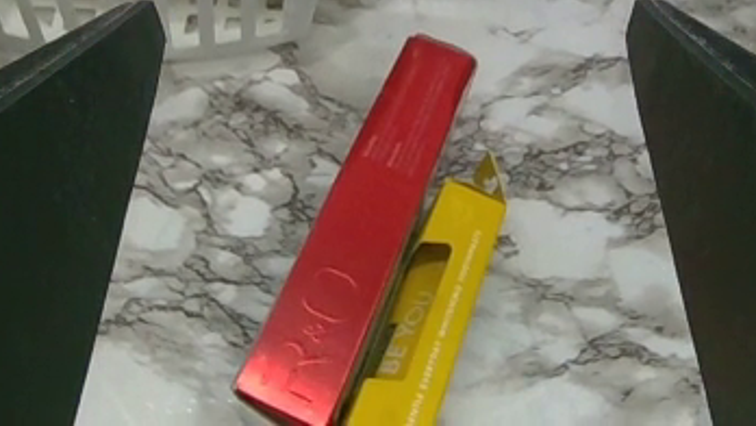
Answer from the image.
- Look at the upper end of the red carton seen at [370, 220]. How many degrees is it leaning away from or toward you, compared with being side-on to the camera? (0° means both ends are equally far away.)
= 22 degrees away
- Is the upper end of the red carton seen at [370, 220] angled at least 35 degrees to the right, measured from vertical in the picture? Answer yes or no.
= no
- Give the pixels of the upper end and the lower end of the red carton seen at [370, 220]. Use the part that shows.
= [442, 42] and [286, 424]
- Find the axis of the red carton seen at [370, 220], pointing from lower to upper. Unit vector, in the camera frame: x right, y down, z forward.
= (0.36, -0.86, 0.36)
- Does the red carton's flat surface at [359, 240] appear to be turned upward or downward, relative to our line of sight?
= up
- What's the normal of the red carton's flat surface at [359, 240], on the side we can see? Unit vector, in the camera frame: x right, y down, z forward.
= (0.10, -0.35, -0.93)
